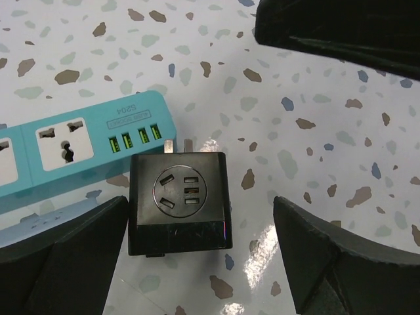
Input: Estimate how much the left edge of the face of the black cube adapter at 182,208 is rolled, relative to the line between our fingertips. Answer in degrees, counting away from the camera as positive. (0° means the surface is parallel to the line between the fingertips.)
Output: -8
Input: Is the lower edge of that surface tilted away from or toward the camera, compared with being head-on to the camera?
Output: Toward
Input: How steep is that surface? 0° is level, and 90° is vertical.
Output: 2°
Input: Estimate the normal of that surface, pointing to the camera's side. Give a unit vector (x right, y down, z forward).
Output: (0.14, -0.35, -0.92)
